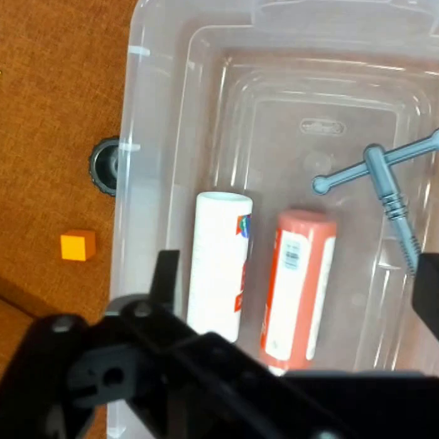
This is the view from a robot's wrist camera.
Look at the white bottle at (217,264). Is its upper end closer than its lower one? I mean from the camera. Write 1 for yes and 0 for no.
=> 1
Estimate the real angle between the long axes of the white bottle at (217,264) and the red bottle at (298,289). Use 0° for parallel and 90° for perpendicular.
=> 3°
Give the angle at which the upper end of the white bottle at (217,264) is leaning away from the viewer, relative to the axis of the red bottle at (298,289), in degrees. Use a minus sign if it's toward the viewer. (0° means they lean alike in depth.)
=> 2
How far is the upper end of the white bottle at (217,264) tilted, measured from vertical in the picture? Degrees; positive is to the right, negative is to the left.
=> 5
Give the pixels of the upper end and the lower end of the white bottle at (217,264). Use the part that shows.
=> (224,191) and (210,340)
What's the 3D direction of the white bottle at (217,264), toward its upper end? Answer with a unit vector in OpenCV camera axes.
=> [0.09, -0.98, -0.18]
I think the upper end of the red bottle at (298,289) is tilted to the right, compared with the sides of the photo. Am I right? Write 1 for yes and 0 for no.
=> 1
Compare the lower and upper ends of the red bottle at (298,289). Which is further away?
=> the lower end
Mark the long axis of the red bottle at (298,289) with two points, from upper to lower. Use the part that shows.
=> (312,211) and (283,369)
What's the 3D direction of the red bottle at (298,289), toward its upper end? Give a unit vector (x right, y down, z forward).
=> [0.14, -0.97, -0.21]
